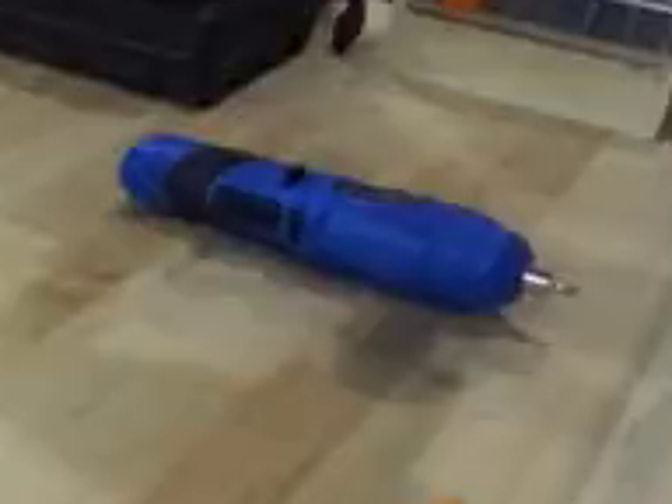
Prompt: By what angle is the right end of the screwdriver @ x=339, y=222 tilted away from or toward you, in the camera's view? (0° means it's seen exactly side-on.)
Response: toward me by 20 degrees

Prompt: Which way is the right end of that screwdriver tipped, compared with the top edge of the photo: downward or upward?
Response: downward

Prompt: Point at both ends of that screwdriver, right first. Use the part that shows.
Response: x=560, y=291 and x=123, y=155

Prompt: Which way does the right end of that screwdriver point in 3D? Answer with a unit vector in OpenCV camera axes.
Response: (0.90, 0.30, -0.33)

